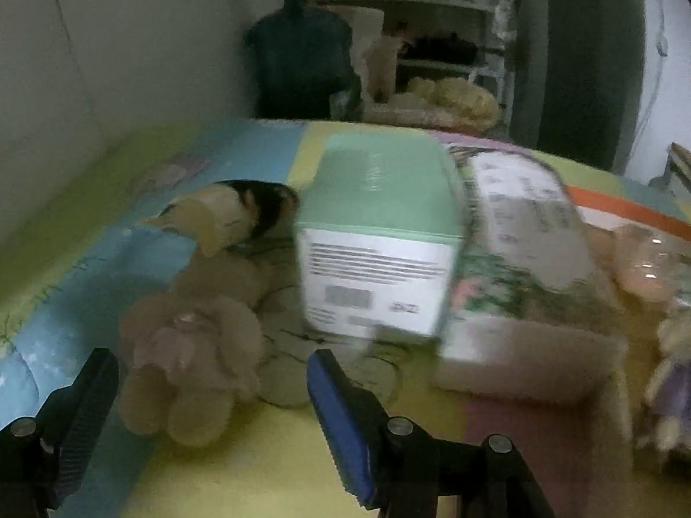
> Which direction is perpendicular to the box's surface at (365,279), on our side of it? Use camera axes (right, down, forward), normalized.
[-0.15, 0.62, -0.77]
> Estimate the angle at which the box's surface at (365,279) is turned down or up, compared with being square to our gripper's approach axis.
28° down
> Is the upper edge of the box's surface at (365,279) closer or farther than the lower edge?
Closer
